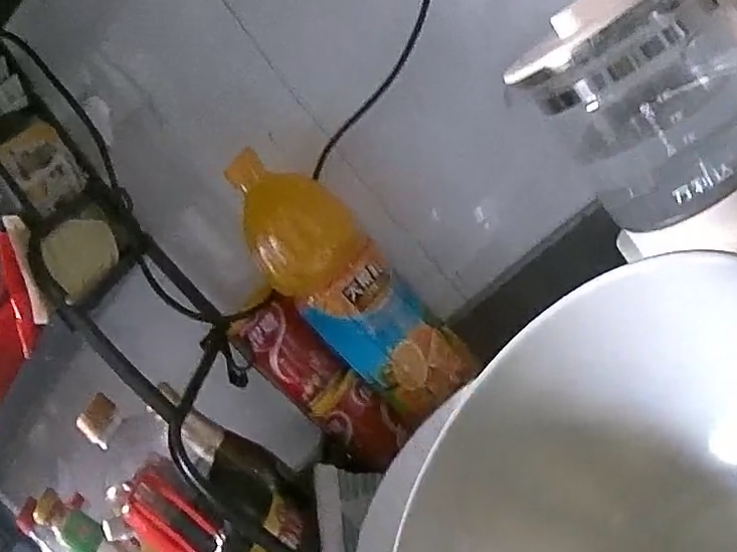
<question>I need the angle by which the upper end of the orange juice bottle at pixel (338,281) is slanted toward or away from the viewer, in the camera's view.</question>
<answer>Toward by 4 degrees.</answer>
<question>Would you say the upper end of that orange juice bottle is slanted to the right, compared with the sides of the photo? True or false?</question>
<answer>False.</answer>
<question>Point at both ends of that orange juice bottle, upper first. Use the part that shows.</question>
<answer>(241,151) and (444,406)</answer>
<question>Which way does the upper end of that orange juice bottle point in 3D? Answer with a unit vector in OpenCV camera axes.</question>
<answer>(-0.65, -0.75, -0.09)</answer>
